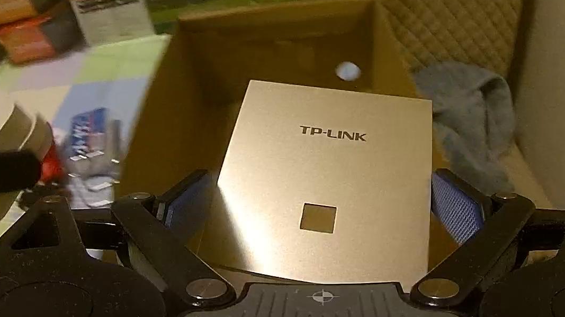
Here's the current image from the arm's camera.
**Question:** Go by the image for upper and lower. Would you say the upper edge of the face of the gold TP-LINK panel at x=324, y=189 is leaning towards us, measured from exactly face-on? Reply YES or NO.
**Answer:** NO

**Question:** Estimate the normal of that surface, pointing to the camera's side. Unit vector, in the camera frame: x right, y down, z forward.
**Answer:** (-0.10, -0.43, -0.89)

